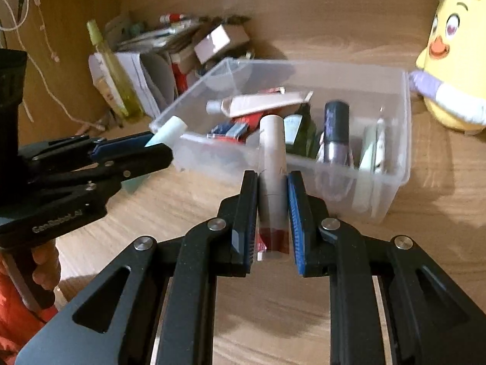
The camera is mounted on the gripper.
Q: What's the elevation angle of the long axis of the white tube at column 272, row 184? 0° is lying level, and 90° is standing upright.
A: 15°
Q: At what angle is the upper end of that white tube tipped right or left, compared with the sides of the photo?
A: 1° left
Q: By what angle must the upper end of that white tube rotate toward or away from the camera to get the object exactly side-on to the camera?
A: turn it 24° toward the camera
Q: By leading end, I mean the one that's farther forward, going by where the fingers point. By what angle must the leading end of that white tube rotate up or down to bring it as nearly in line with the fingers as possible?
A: turn it 38° down
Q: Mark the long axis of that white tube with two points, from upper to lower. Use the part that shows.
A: column 271, row 114 and column 274, row 254
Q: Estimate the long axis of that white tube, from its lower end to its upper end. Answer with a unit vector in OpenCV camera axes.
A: x=0.04, y=-0.92, z=0.38
